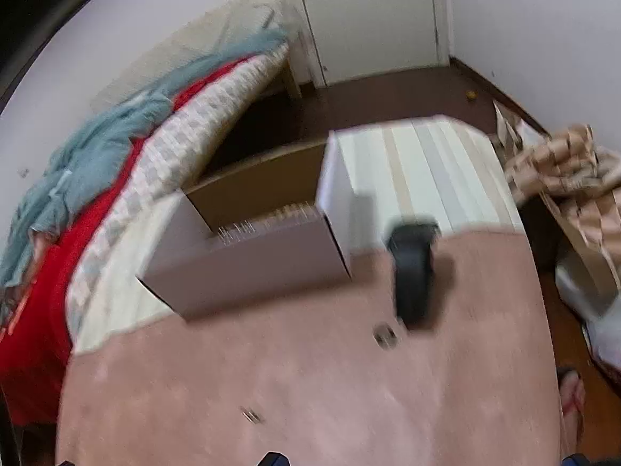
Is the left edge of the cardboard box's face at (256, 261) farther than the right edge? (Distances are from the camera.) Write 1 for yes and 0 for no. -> 1
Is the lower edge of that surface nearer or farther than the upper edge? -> farther
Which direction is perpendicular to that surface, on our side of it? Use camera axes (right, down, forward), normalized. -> x=-0.08, y=0.68, z=-0.73
